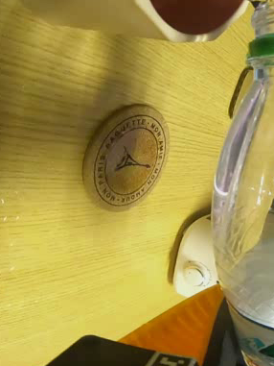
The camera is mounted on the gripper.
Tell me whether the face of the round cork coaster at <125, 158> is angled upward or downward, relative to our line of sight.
down
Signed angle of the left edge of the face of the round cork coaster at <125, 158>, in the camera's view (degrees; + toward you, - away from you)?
44
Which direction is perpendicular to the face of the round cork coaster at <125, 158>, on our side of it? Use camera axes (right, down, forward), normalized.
(0.70, 0.30, -0.65)
